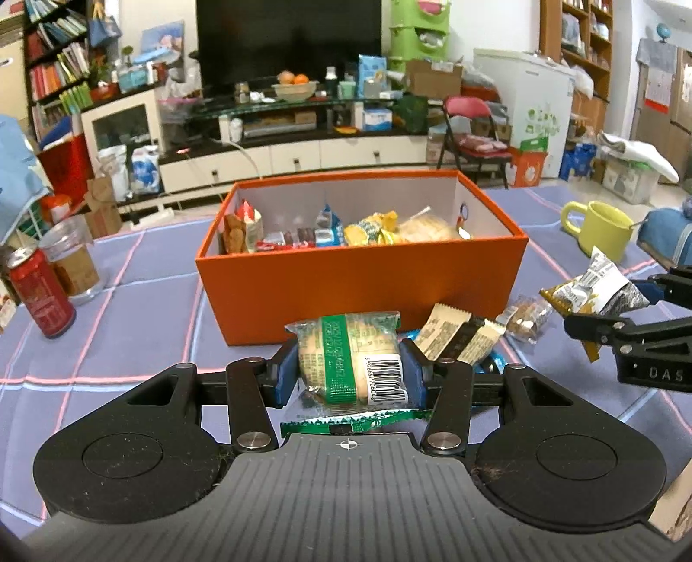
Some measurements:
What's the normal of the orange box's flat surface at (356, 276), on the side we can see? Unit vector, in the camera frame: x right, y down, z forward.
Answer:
[0.10, 0.62, -0.78]
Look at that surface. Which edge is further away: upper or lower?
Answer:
Lower.
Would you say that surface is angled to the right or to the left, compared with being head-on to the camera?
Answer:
Right.
